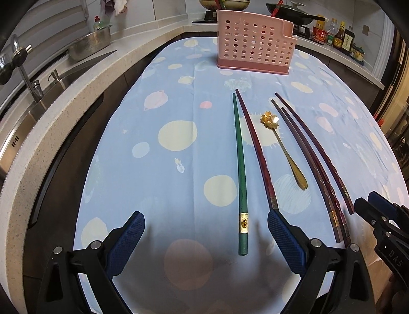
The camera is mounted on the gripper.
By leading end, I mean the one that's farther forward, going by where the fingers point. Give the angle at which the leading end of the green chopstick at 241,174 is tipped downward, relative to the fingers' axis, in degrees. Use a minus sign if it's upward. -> -43
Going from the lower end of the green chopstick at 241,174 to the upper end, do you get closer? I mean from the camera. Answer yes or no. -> No.
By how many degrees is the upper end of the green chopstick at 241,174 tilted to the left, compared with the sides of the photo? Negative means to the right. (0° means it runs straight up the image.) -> 3
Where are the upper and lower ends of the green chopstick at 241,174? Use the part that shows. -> 233,93 and 243,255
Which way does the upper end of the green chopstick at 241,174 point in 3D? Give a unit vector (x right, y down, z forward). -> (0.07, -0.82, 0.57)
